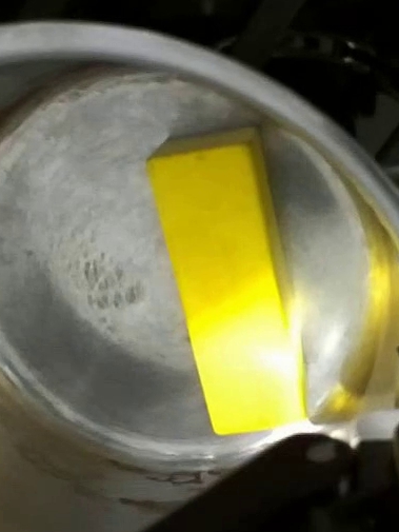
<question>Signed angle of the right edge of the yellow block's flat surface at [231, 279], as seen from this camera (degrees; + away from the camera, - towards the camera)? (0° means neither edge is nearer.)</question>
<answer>-7</answer>
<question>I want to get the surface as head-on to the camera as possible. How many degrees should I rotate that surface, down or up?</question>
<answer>turn it up by 21°</answer>
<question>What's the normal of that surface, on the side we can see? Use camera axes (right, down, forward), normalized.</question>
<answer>(-0.15, 0.35, -0.93)</answer>
